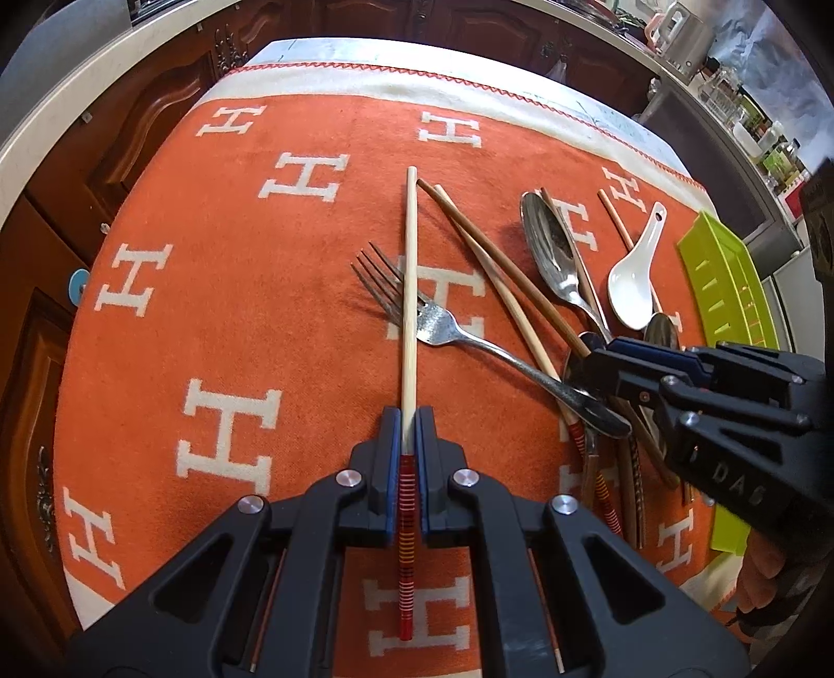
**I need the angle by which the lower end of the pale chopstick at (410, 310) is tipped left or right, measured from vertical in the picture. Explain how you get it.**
Ends: lower (407, 454); upper (412, 166)
Result: 1° left.

